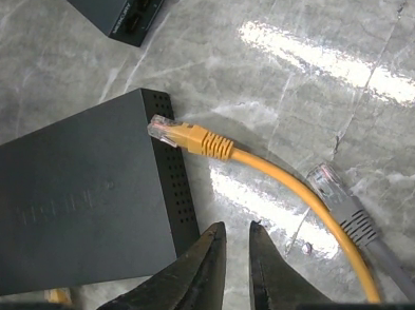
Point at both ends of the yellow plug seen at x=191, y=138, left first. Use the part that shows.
x=149, y=124 and x=232, y=151
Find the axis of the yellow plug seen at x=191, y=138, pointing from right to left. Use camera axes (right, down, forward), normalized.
[-0.93, -0.30, 0.21]
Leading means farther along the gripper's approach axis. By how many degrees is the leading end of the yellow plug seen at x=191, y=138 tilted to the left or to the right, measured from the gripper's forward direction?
73° to the left
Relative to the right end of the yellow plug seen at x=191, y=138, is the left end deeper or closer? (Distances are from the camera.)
Deeper
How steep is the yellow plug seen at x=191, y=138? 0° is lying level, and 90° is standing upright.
18°
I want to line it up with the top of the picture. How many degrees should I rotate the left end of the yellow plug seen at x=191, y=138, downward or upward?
Turn it 18° downward
